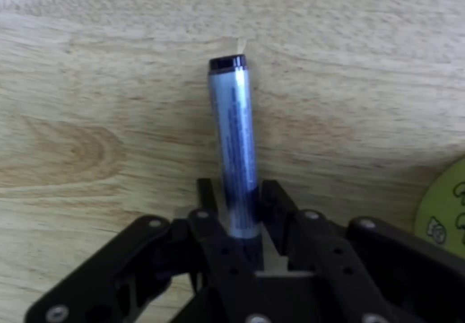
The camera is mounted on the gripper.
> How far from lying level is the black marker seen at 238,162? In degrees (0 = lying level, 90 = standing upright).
2 deg
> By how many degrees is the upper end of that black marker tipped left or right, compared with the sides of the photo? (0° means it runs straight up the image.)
5 deg left
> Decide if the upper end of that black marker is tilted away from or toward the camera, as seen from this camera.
toward
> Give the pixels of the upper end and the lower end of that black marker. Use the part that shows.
228,56 and 248,270
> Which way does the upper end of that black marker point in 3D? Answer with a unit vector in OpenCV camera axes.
x=-0.09, y=-0.95, z=-0.31
